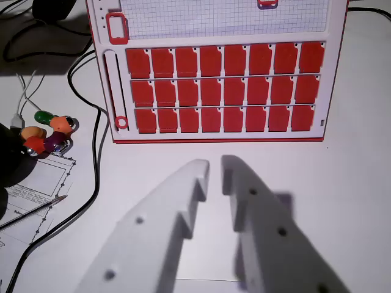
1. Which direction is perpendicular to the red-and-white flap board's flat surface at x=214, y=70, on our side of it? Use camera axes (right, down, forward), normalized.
(-0.05, 0.40, -0.91)
